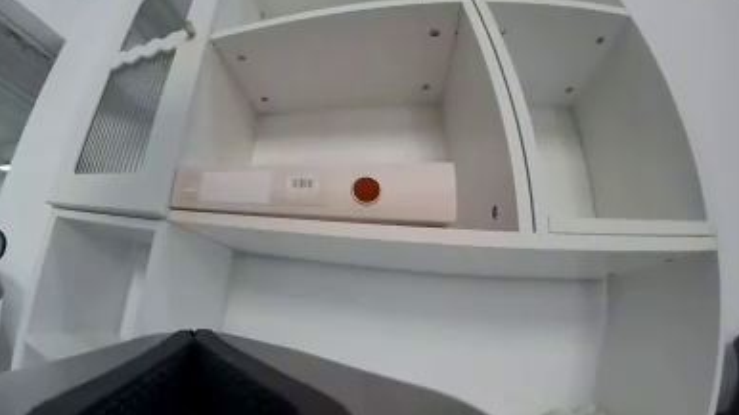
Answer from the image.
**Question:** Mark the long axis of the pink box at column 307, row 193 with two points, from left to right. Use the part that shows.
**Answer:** column 171, row 190 and column 457, row 198

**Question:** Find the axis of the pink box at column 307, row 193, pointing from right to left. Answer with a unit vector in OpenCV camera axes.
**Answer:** [-1.00, -0.04, -0.01]

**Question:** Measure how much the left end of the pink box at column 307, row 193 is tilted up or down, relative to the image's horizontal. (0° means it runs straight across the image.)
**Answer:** 2 degrees up

